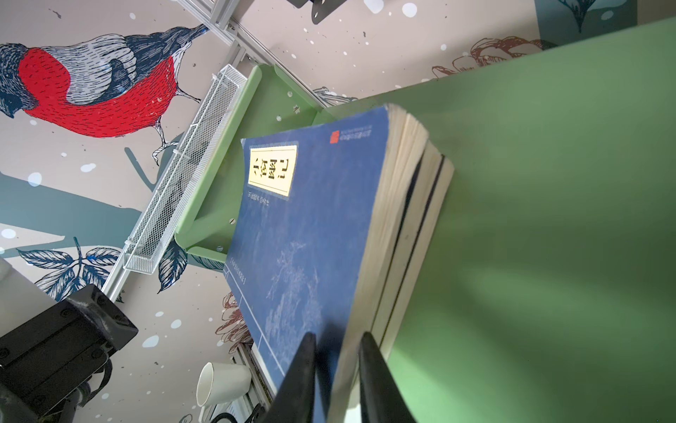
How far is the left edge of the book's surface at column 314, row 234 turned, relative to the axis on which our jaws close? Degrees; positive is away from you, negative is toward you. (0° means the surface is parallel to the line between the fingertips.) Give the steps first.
Normal (right, down, forward): x=-0.79, y=-0.19, z=-0.59
Line between the fingertips: x=1.00, y=0.00, z=0.02
Result: 53
